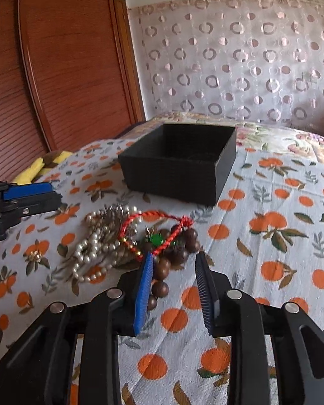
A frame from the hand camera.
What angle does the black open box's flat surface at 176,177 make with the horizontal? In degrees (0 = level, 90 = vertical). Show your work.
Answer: Normal (right, down, forward): x=-0.46, y=0.63, z=-0.63
Up: x=-0.17, y=-0.76, z=-0.63
Result: 90°
